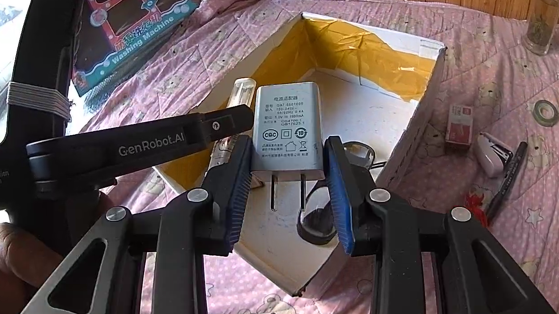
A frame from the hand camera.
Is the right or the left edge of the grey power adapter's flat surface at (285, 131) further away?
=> left
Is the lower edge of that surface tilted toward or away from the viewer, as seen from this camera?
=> toward
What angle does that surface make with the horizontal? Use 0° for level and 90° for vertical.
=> 14 degrees
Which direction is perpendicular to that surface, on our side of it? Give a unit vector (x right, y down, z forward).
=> x=-0.22, y=-0.31, z=-0.93
